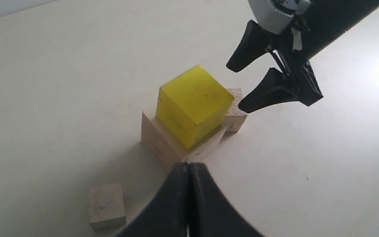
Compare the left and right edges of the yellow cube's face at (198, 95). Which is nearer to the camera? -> the left edge
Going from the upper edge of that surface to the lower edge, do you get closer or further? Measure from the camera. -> closer
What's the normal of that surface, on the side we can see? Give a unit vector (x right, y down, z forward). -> x=0.15, y=-0.52, z=-0.84
